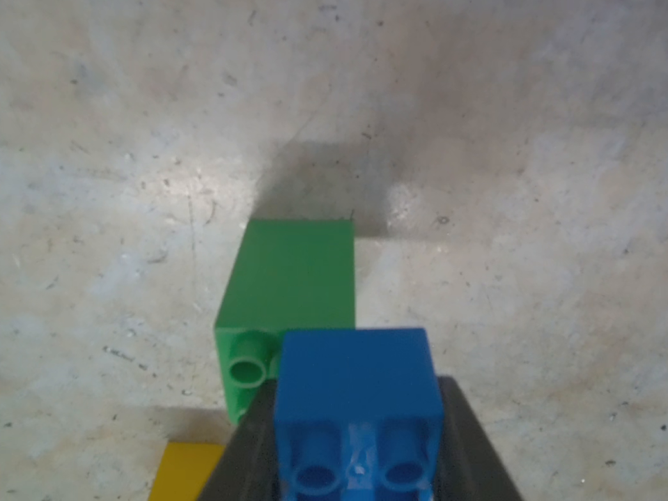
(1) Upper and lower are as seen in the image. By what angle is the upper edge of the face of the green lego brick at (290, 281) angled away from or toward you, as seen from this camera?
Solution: away by 44 degrees
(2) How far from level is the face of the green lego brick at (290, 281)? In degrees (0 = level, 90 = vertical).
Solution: 88 degrees
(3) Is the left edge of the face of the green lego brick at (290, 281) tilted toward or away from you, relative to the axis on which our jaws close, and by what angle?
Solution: toward by 4 degrees
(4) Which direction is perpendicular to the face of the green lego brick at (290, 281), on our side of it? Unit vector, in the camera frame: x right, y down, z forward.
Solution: [0.03, -0.74, -0.68]
